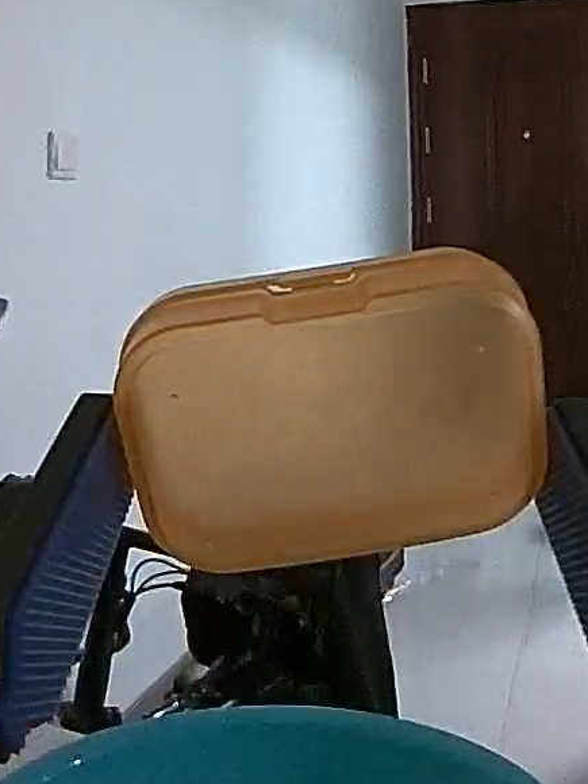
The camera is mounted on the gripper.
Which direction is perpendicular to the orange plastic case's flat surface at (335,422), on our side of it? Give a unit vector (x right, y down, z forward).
(-0.01, 0.36, -0.93)

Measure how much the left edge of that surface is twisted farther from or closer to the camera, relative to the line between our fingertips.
1 degree closer to the camera

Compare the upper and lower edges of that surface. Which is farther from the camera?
the lower edge

